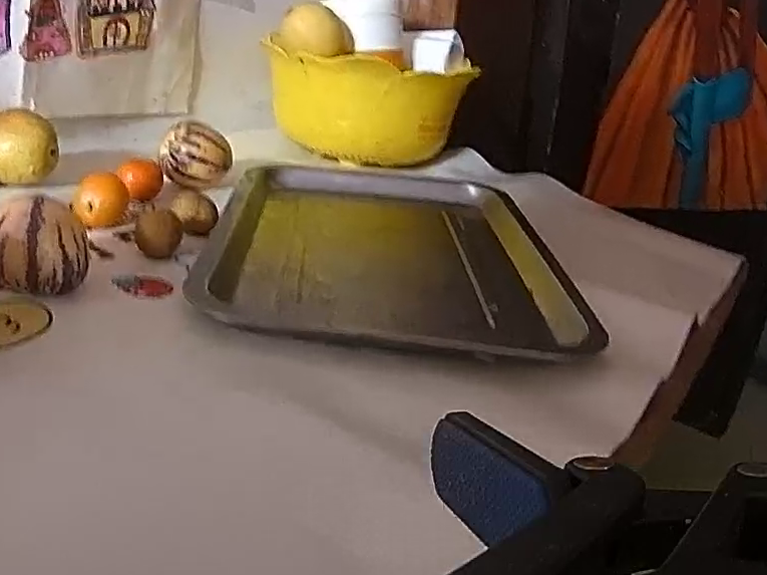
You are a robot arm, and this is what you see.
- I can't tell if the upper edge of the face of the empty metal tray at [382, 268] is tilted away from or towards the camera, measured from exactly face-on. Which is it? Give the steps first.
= Normal (right, down, forward): [0.14, -0.92, -0.37]
Result: away from the camera
